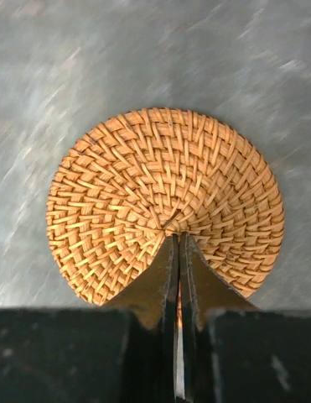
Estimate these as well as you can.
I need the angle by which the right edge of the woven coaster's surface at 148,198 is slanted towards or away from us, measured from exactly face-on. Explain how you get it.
Normal (right, down, forward): [-0.09, 0.19, -0.98]
Result: 6 degrees towards
